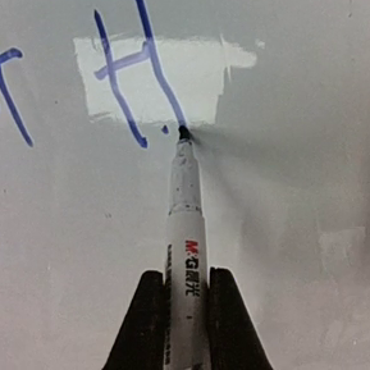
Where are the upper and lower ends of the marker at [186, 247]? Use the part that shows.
[183, 126] and [189, 369]
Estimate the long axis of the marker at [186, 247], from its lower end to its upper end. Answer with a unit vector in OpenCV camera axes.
x=-0.01, y=-0.59, z=0.81
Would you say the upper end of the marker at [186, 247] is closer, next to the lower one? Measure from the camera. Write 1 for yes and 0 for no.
0
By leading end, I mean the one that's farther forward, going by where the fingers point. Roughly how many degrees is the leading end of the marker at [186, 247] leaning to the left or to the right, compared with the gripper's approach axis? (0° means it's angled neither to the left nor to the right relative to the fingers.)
1° to the left
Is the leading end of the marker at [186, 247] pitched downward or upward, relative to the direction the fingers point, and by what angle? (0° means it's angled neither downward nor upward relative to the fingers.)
6° downward
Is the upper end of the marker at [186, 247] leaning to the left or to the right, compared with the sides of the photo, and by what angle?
1° to the left
